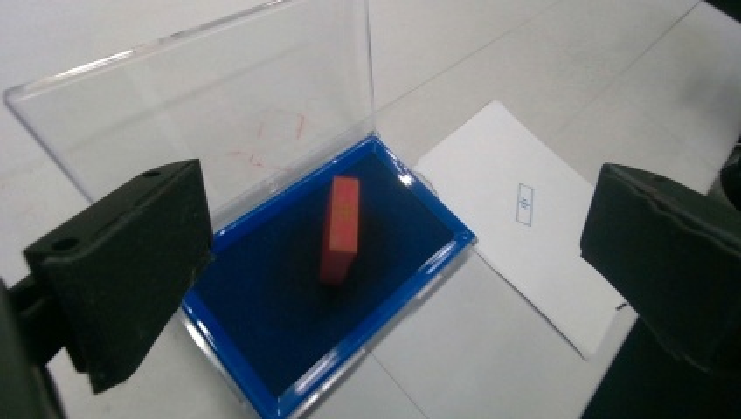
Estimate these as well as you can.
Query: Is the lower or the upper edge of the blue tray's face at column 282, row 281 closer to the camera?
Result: lower
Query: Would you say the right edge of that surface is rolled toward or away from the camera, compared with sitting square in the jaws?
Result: away
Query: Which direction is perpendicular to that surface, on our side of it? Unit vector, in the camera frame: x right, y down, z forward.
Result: [0.20, -0.47, -0.86]
